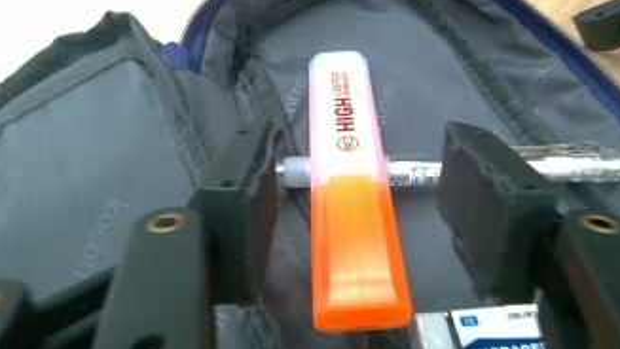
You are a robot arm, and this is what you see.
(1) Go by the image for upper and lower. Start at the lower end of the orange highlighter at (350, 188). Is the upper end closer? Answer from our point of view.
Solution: No.
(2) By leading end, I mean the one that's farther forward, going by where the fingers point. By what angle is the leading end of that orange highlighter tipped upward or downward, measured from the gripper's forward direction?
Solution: Up by 29°.
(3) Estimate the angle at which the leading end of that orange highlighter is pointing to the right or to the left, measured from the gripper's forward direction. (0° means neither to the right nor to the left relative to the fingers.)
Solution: Left by 3°.
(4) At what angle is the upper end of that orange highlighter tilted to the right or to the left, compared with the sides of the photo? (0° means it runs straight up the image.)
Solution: Left by 6°.
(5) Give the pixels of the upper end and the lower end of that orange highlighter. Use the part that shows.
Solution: (336, 51) and (365, 330)
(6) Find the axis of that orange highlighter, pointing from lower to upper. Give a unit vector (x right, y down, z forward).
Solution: (-0.01, -0.75, 0.67)
